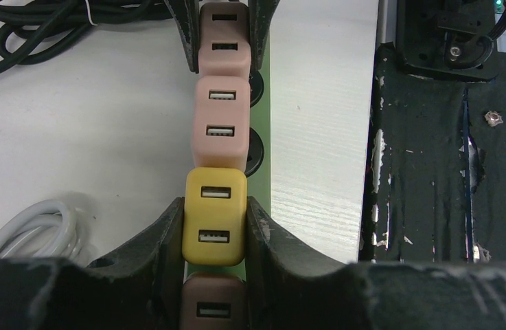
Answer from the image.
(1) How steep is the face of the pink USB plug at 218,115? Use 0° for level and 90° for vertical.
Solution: 1 degree.
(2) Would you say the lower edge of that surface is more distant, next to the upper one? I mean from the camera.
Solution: No.
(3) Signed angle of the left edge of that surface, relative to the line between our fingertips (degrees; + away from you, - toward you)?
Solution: 1
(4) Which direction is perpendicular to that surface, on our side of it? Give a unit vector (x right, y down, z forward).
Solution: [0.09, -0.30, -0.95]
